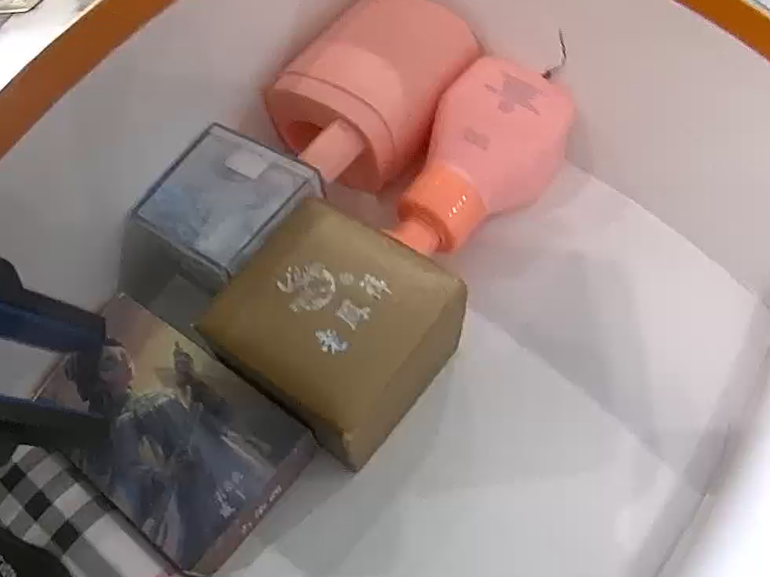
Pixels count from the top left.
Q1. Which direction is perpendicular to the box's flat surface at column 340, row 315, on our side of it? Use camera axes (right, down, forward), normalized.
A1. (-0.04, -0.47, -0.88)

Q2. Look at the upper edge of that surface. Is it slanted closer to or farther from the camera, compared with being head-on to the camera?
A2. farther from the camera

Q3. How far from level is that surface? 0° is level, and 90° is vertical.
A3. 2 deg

